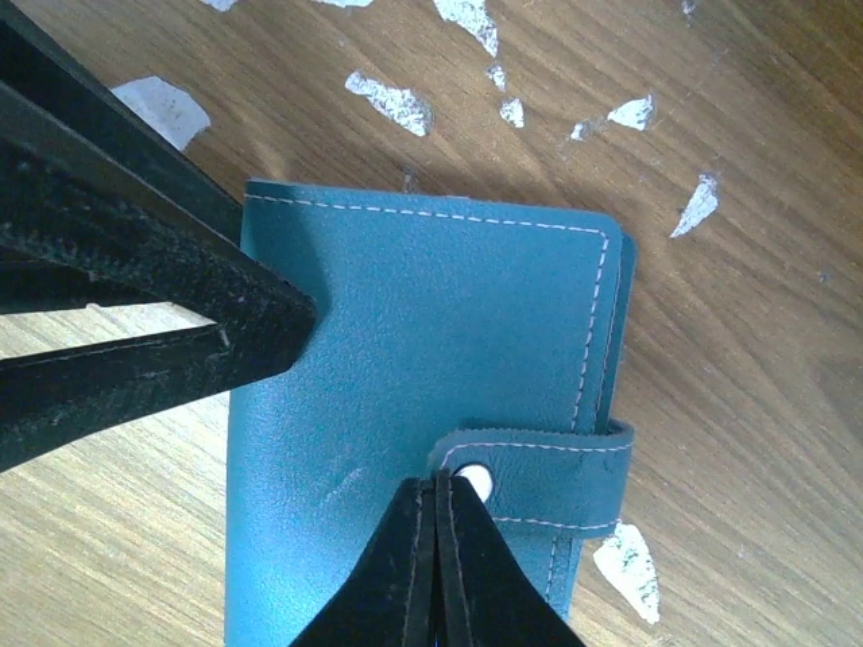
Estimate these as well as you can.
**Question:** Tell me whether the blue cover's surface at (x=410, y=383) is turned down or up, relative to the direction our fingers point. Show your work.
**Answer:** Normal (right, down, forward): [0.01, 0.18, -0.98]
Fingers: [0.00, -0.44, 0.90]
Result: Up.

